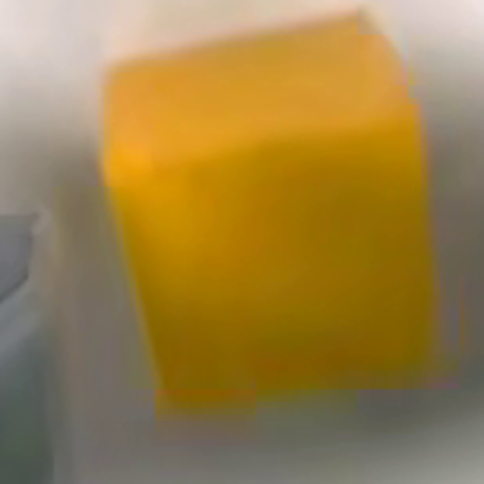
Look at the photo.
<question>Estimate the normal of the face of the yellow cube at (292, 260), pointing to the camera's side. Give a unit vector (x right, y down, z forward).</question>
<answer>(0.09, 0.41, -0.91)</answer>
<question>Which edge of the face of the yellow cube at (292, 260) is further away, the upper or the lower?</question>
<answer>lower</answer>
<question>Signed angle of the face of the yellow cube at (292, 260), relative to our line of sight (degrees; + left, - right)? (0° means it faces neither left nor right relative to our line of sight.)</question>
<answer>-8</answer>
